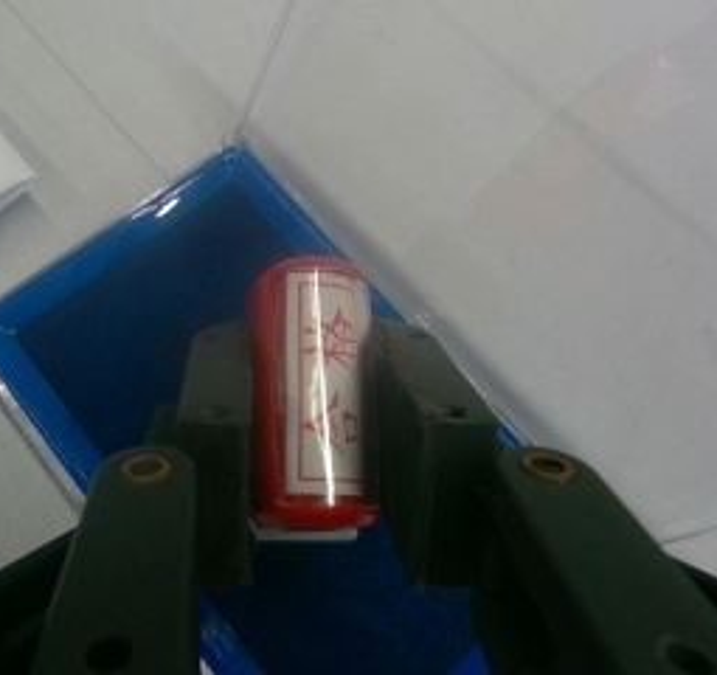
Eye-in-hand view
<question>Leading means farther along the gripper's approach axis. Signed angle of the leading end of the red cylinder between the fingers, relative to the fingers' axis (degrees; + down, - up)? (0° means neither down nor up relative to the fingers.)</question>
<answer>-52</answer>
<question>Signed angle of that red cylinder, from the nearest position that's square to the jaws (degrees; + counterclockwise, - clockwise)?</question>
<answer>0</answer>
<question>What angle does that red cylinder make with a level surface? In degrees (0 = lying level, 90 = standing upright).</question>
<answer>2 degrees</answer>
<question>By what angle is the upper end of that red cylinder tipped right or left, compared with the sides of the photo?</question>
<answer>2 degrees left</answer>
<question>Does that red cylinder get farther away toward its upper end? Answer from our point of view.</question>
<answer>yes</answer>
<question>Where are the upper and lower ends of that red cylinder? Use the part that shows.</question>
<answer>(306, 259) and (315, 530)</answer>
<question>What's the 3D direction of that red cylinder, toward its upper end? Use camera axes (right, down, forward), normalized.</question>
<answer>[-0.06, -0.94, 0.34]</answer>
